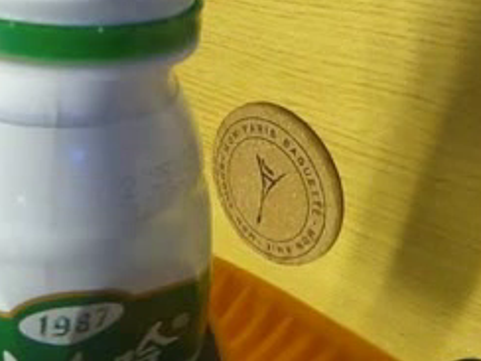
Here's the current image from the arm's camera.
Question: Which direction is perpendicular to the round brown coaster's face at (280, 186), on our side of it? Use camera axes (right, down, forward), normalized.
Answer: x=-0.74, y=0.35, z=-0.57

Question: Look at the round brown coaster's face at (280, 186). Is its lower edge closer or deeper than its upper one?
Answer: Deeper.

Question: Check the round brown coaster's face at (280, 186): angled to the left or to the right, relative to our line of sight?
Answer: To the left.

